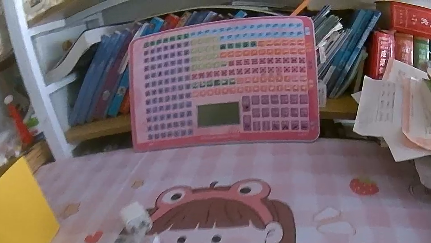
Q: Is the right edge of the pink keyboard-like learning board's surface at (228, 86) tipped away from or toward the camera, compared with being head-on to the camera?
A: Toward.
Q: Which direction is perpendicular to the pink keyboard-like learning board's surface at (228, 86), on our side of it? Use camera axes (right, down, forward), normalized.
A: (-0.22, -0.05, -0.97)
